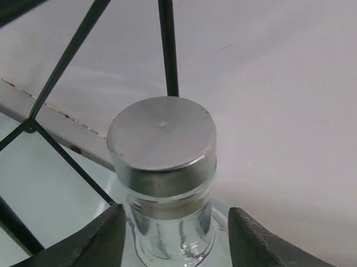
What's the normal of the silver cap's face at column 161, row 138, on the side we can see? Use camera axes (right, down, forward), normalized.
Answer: x=-0.05, y=-0.67, z=-0.74
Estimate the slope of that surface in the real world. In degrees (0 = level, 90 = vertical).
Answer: 43°
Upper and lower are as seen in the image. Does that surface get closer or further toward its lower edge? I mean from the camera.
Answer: Closer
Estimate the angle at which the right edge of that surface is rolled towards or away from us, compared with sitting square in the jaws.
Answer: 3° towards
